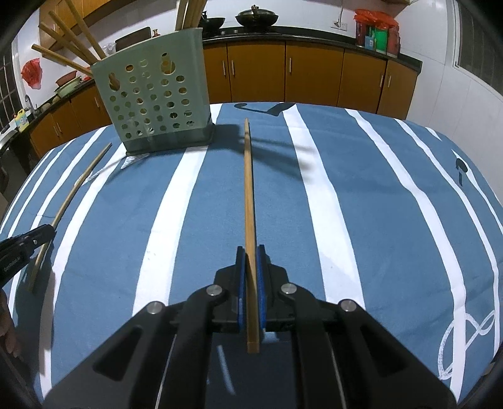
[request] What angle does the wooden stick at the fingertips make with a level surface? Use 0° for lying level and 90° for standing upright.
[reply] 1 degree
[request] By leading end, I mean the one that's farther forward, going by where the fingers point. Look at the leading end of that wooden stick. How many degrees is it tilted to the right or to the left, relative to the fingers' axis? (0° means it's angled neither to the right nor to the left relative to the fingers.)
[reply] 2 degrees to the left
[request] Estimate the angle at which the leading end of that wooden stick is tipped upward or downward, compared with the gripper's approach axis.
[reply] 34 degrees upward
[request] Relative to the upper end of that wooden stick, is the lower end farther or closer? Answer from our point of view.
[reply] Closer
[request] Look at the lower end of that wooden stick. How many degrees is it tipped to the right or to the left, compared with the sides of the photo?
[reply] 2 degrees to the right
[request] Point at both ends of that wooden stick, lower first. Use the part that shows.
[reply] [254, 353] and [246, 118]
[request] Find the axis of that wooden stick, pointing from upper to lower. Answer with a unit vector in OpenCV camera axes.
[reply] [0.03, 0.75, -0.66]
